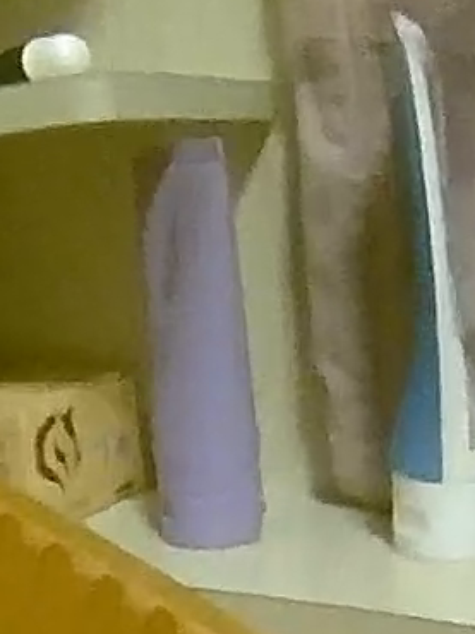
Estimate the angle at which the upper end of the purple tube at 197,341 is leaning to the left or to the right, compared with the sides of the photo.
4° to the left
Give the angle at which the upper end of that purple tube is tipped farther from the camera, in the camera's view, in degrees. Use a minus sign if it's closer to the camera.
-6
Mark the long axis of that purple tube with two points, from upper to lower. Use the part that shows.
180,138 and 210,547
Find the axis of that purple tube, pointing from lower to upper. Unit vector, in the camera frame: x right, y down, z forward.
[-0.04, -1.00, -0.09]
